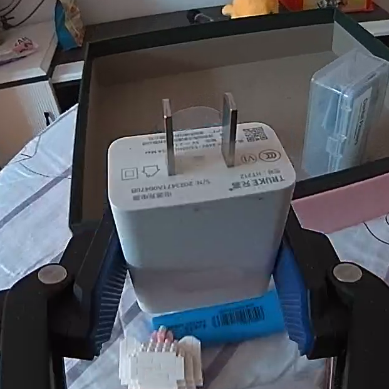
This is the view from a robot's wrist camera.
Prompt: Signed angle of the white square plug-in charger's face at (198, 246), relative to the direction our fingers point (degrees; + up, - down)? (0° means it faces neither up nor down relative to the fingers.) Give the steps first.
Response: Normal (right, down, forward): (0.09, 0.75, -0.66)
Fingers: (-0.01, -0.49, 0.87)
Result: -20

